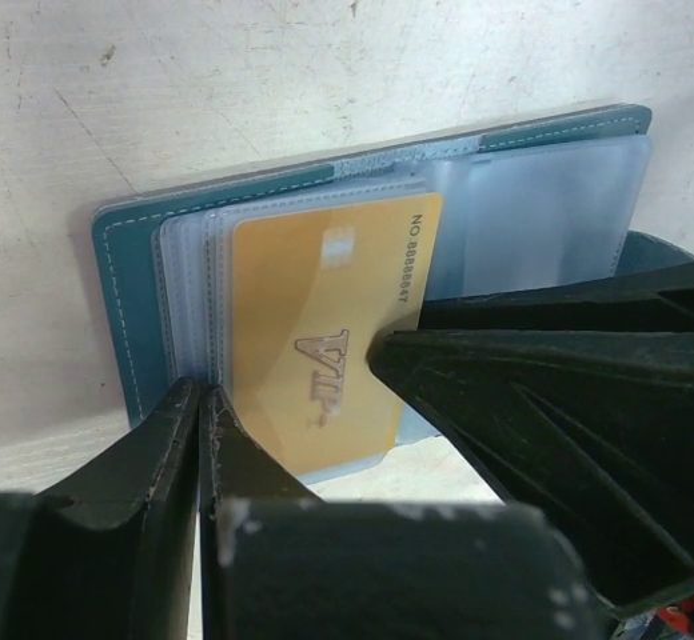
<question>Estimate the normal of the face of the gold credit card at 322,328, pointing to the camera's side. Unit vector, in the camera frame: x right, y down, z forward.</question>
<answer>(0.42, 0.47, -0.78)</answer>
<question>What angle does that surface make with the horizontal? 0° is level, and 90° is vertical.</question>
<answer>6 deg</answer>
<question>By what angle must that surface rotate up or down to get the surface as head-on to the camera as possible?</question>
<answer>turn it up by 32 deg</answer>
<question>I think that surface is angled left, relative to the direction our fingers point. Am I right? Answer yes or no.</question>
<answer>no</answer>
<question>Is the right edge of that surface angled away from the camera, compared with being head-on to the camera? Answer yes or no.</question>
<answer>yes</answer>
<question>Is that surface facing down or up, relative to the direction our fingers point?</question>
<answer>up</answer>
